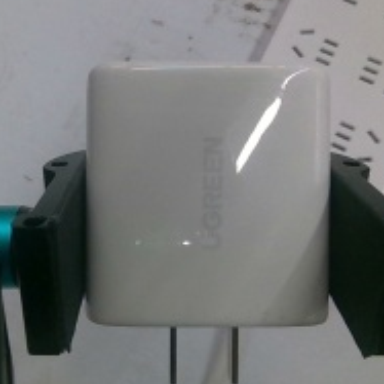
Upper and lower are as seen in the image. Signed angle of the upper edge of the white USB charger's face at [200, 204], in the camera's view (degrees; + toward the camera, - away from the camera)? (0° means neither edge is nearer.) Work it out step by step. Normal (right, down, forward): (0.05, 0.02, -1.00)
Result: 3
